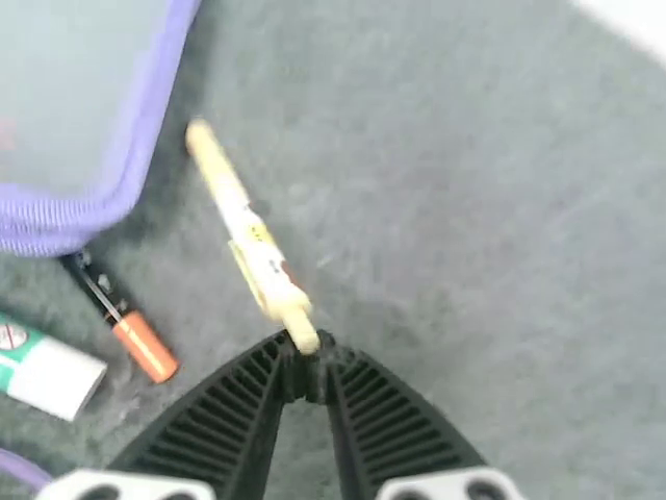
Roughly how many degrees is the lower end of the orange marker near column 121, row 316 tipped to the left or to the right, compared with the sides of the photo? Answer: 39° right
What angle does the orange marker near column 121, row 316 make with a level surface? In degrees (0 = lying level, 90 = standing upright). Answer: 0°
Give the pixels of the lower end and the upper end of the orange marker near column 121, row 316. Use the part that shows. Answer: column 169, row 377 and column 69, row 252
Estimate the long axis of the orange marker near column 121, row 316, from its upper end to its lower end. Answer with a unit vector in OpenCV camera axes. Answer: (0.63, 0.77, -0.04)
